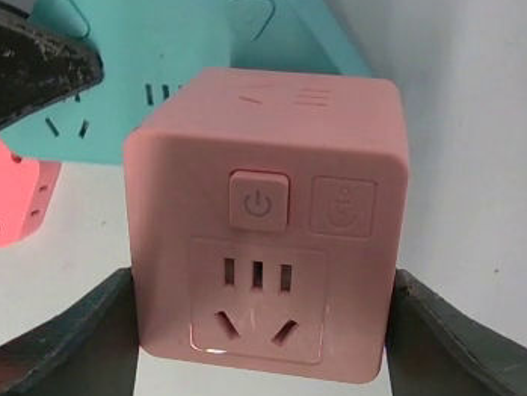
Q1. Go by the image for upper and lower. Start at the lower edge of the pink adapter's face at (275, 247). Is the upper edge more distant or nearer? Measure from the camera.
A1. nearer

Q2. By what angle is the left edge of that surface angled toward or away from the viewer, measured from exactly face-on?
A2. away from the viewer by 6°

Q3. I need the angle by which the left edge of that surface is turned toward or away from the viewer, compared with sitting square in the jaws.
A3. away from the viewer by 6°

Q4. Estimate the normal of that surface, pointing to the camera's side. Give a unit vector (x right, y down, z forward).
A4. x=-0.12, y=0.32, z=-0.94

